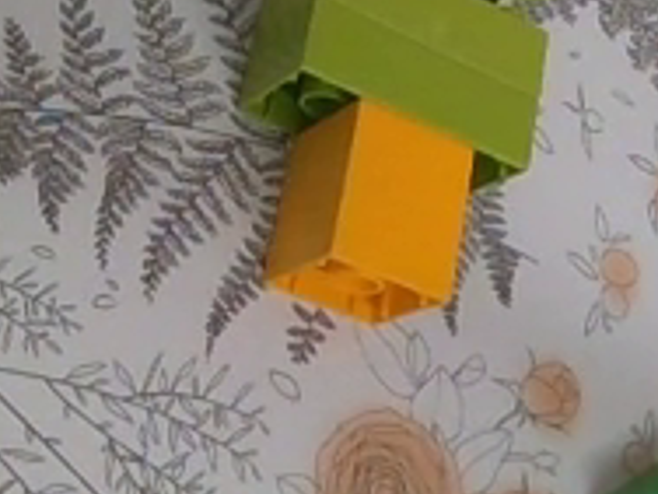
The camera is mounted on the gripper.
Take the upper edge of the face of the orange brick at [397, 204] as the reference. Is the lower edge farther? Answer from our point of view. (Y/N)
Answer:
N
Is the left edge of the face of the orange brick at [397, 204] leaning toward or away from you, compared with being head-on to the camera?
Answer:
Toward me
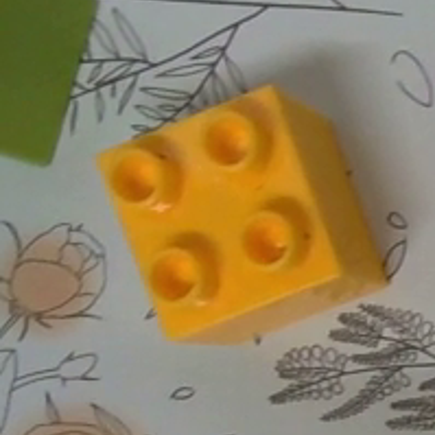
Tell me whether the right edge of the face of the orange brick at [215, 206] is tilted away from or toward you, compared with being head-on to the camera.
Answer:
Toward me
